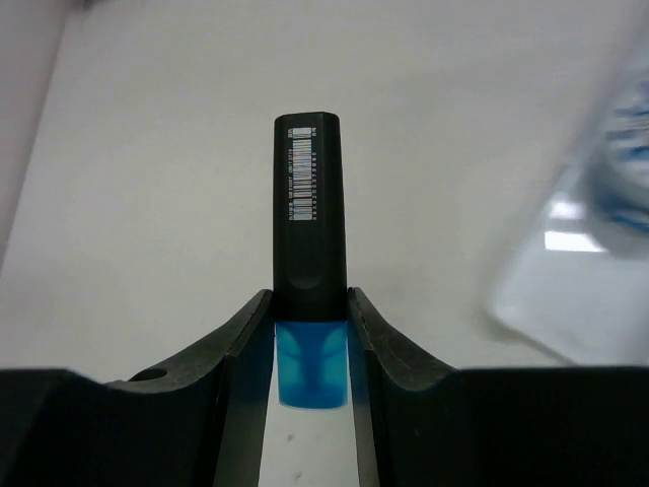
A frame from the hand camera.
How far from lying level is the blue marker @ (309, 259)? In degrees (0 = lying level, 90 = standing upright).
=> 6°.
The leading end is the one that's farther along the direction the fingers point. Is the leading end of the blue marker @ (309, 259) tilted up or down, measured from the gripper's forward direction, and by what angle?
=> Up by 34°.
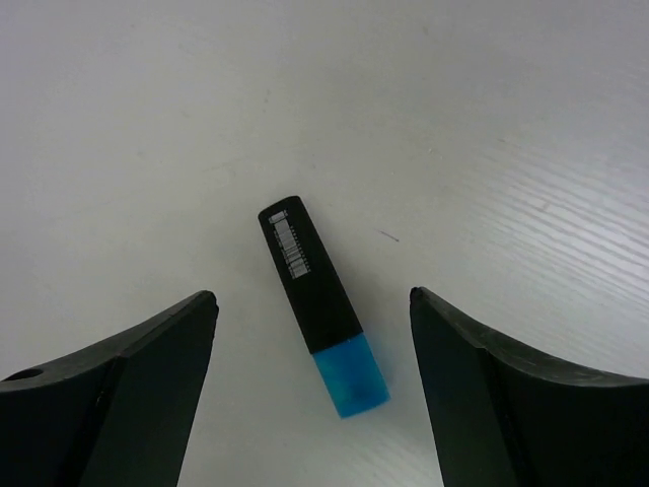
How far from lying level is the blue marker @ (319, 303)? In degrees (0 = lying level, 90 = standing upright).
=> 0°.
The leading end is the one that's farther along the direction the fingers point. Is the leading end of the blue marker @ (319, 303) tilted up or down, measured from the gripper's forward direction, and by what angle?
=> Up by 31°.
